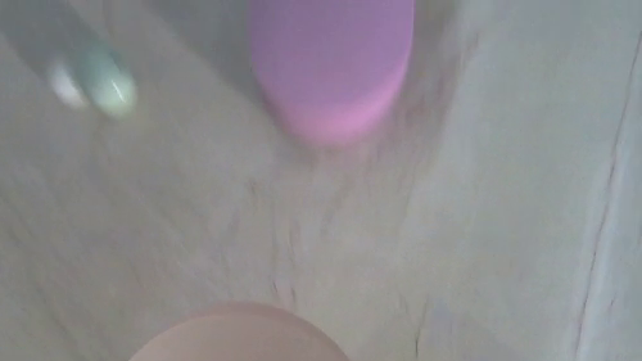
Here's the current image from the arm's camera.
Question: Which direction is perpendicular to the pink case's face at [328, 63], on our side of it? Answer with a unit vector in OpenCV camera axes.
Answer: (0.00, -0.26, -0.97)

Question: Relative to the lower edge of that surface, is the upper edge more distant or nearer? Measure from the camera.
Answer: more distant

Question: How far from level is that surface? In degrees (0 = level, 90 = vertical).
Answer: 4 degrees

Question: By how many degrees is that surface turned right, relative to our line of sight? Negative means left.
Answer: 0

